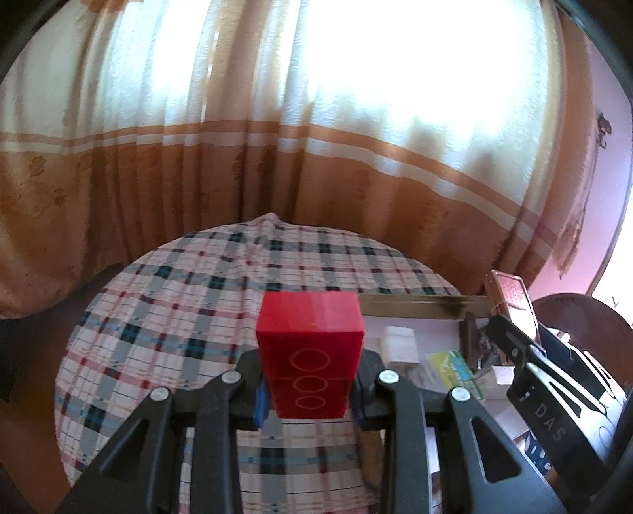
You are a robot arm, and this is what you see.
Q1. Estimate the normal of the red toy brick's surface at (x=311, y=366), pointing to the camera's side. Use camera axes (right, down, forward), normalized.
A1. [0.01, 0.45, -0.89]

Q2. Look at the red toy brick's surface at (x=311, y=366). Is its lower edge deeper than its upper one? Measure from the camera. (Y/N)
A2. Y

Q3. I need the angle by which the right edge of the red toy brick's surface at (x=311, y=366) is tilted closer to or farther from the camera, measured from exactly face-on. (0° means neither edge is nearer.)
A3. 1 deg closer

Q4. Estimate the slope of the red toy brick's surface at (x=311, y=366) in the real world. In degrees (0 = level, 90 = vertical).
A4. 84 deg

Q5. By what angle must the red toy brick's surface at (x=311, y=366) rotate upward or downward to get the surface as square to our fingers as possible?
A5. Turn it 15 deg up

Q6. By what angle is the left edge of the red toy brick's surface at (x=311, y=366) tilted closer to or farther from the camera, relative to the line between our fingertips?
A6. 2 deg farther

